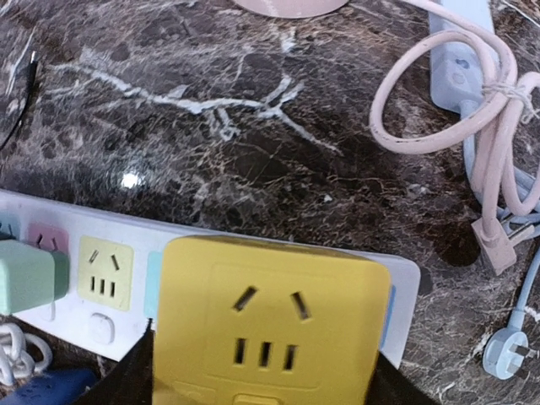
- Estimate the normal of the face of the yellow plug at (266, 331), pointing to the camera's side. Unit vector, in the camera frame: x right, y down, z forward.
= x=0.01, y=-0.08, z=-1.00
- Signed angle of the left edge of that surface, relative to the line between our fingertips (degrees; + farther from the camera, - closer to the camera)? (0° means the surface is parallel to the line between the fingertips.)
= 0
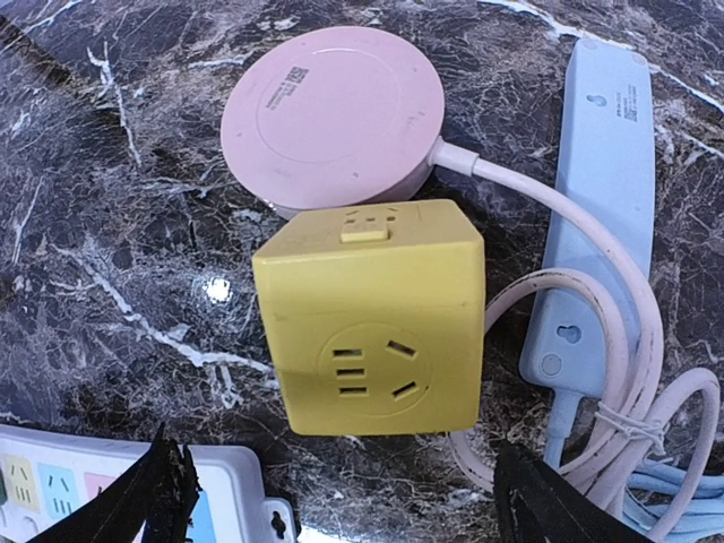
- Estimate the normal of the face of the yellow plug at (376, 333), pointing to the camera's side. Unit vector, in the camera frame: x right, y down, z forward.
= x=-0.09, y=0.29, z=-0.95
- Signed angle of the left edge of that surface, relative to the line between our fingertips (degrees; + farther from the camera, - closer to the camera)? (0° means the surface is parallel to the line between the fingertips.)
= 6
